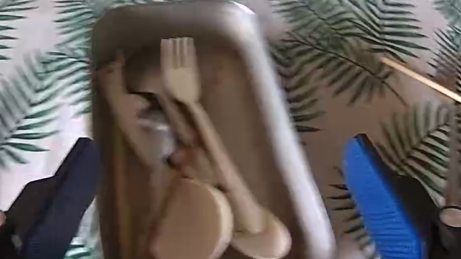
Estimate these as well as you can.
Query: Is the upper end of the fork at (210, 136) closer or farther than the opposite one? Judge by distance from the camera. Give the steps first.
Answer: Ends: upper (163, 39); lower (259, 232)
Axis, lower to upper (right, down, forward): (-0.43, -0.84, 0.34)
Result: Farther.
